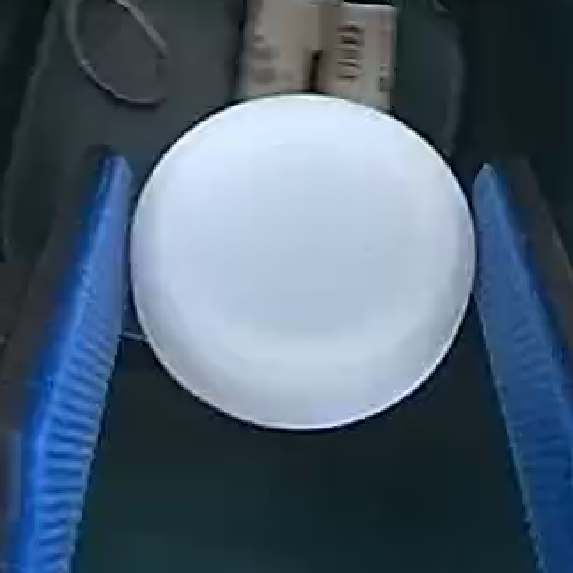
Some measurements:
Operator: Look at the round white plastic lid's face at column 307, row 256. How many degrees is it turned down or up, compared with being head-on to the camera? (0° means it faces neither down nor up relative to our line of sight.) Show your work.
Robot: Normal (right, down, forward): [0.06, -0.29, -0.95]
Result: Up by 19 degrees.
